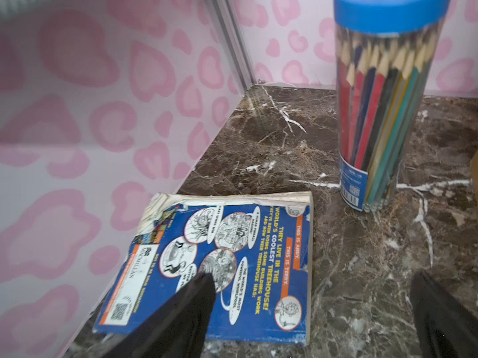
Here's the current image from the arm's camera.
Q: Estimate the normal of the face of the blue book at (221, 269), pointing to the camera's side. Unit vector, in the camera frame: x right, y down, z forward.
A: x=-0.37, y=-0.53, z=-0.76
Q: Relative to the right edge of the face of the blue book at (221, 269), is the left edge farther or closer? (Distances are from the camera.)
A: Farther
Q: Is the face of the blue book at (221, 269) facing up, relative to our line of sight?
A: Yes
